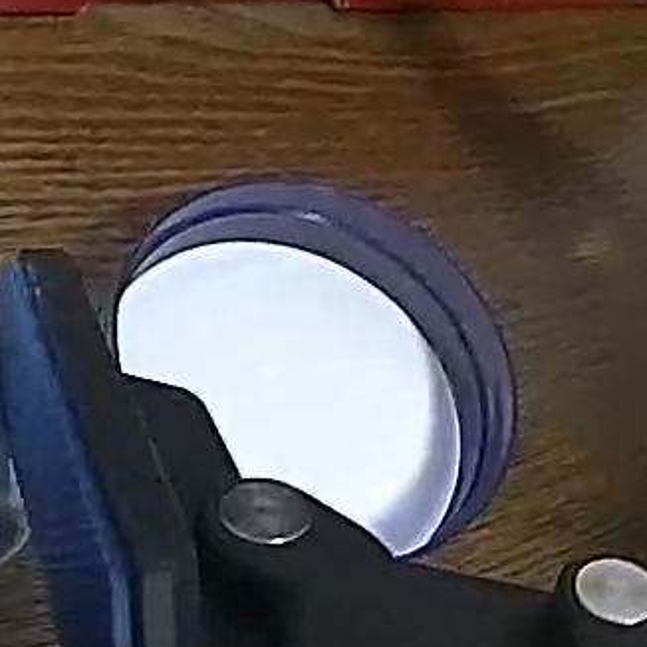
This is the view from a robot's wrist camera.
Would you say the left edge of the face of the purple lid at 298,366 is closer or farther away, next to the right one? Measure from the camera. Closer.
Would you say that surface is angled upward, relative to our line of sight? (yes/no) Yes.
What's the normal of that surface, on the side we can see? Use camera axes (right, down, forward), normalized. x=0.39, y=-0.51, z=-0.77
